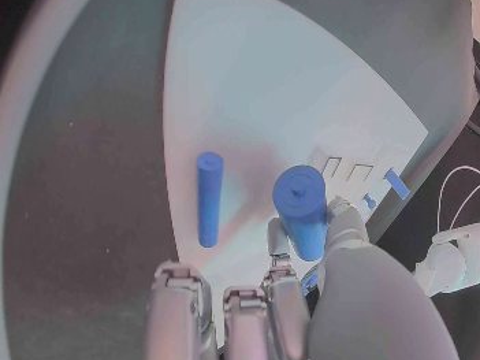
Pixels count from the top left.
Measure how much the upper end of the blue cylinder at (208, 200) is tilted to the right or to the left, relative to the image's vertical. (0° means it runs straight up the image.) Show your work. Ends: upper (212, 153); lower (207, 247)
Result: right by 3 degrees
